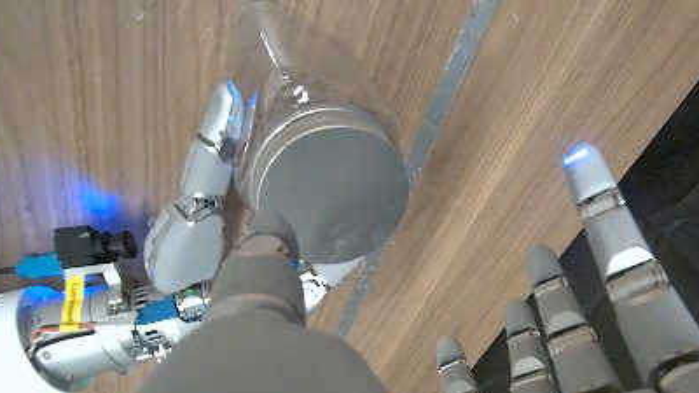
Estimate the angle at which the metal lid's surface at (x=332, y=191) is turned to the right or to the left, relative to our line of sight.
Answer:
9° right
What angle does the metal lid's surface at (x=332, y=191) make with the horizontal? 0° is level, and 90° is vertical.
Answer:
5°
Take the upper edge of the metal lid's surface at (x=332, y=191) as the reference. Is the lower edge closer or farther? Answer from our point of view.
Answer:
farther
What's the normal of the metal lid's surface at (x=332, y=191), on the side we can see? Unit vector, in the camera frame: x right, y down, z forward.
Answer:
[0.18, 0.41, -0.89]
